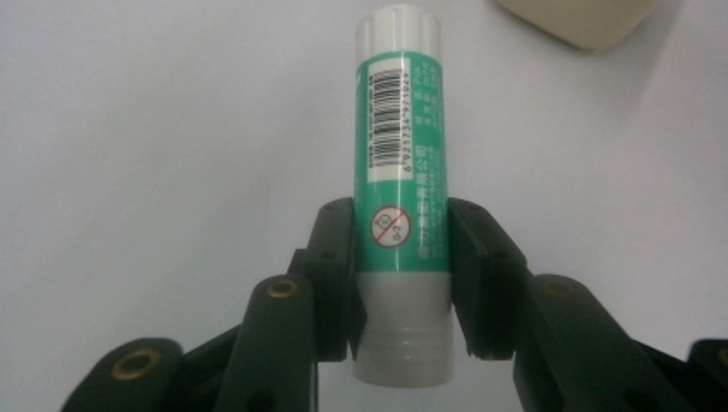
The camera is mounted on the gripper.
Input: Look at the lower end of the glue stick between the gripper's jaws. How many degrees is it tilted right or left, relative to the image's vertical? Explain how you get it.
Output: Ends: lower column 407, row 387; upper column 398, row 5
Result: 1° right
